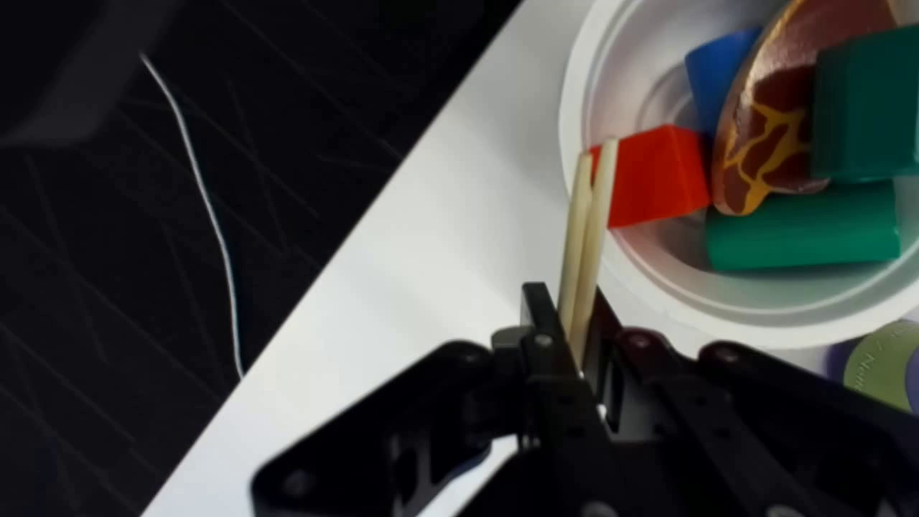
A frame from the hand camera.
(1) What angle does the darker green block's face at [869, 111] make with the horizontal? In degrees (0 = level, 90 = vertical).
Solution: 49 degrees
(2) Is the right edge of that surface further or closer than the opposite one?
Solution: closer
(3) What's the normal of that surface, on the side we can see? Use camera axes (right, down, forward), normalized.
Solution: [-0.80, 0.10, -0.59]
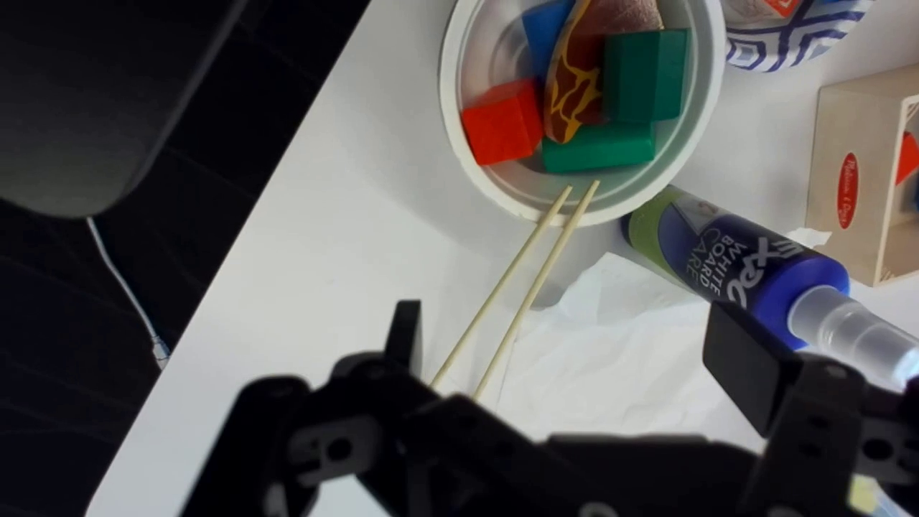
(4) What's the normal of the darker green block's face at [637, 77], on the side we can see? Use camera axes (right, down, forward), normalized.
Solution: [-0.56, 0.39, -0.73]
